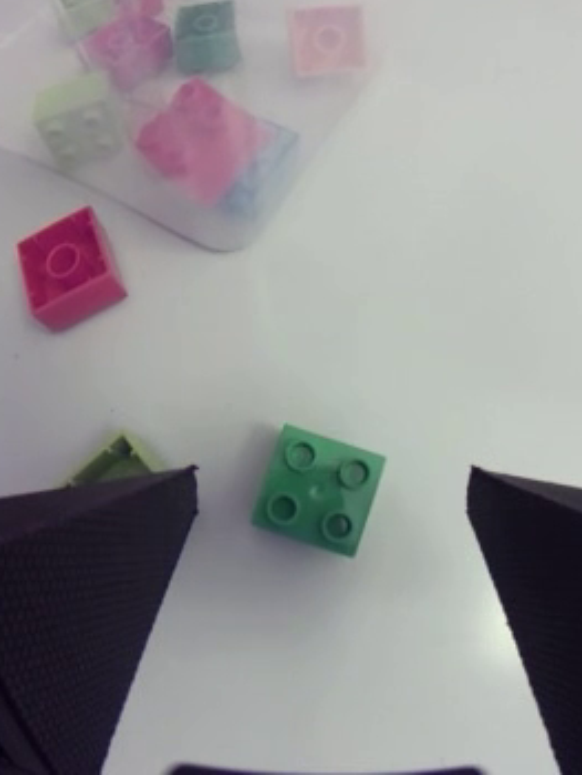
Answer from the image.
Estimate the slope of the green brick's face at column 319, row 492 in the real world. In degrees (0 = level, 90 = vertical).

5°.

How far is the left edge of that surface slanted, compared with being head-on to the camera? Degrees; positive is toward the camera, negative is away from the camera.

-2

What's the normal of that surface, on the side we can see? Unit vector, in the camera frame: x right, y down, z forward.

x=-0.09, y=-0.18, z=-0.98

